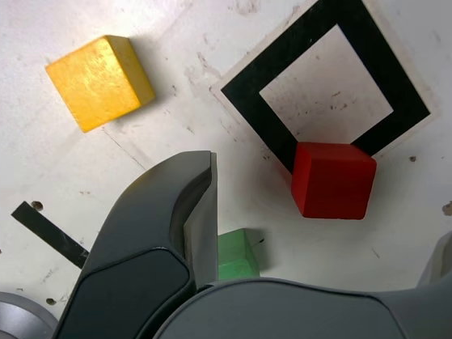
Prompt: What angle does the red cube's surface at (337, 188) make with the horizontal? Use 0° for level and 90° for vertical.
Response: 1 degree.

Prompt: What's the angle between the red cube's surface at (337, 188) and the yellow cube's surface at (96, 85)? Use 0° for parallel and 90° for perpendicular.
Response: 4 degrees.

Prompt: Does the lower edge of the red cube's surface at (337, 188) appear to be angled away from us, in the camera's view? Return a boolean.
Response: True

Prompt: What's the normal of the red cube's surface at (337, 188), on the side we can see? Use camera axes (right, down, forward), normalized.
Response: x=0.03, y=0.33, z=-0.94

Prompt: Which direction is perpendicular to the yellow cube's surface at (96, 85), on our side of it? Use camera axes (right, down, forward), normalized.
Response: x=-0.04, y=0.35, z=-0.94

